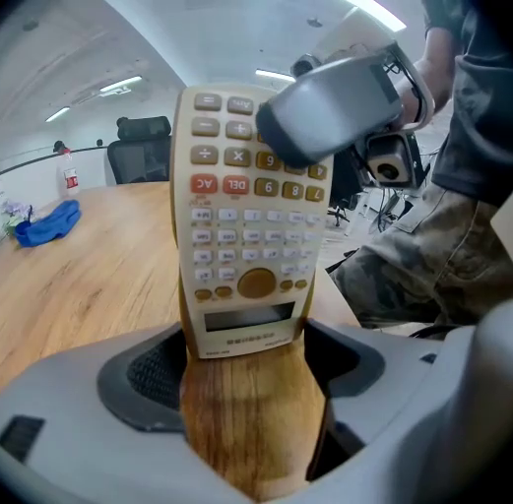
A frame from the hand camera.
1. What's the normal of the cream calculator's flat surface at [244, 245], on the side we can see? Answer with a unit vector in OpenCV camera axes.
(0.30, 0.34, -0.89)
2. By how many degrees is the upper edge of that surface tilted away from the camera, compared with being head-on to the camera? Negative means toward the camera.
-18
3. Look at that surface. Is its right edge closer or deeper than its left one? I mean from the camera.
Deeper
